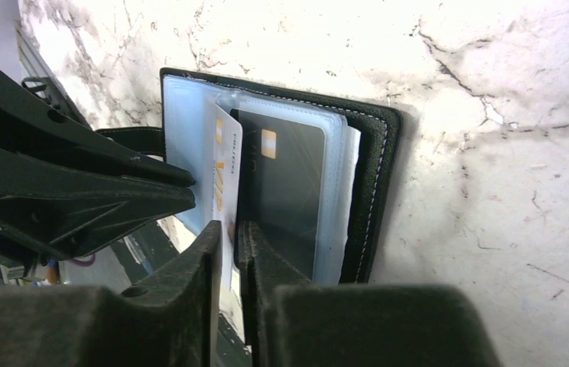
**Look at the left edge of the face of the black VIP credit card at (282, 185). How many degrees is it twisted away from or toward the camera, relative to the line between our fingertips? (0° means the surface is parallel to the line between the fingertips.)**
Away by 50 degrees

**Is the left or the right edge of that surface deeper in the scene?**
Left

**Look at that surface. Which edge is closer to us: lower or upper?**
Upper

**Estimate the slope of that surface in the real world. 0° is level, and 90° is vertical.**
1 degree

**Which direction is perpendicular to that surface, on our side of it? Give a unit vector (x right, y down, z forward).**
(-0.69, 0.23, -0.69)

